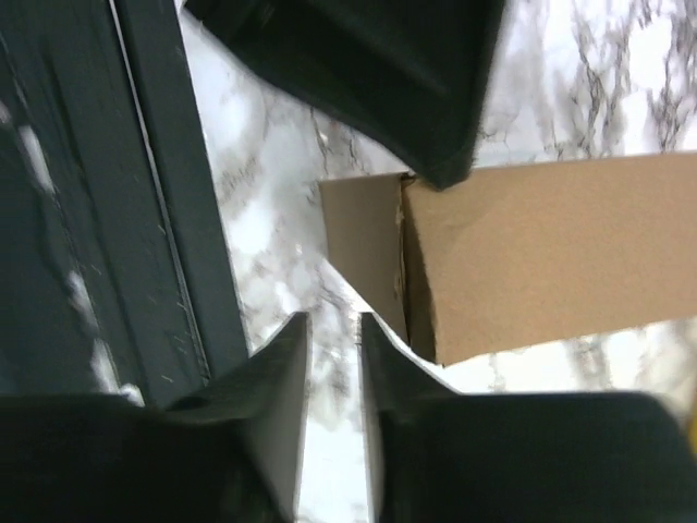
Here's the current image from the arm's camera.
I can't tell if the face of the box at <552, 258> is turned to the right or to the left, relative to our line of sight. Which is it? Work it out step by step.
Normal (right, down, forward): [0.21, -0.03, -0.98]
Result: Right
